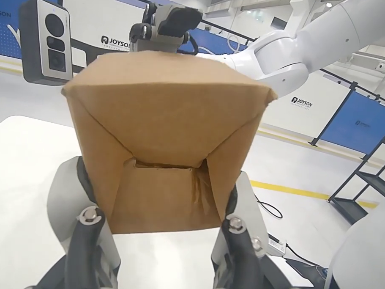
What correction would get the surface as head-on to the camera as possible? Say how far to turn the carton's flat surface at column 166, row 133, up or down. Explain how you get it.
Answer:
Normal (right, down, forward): (0.15, 0.56, -0.82)
Result: Turn it 31 deg up.
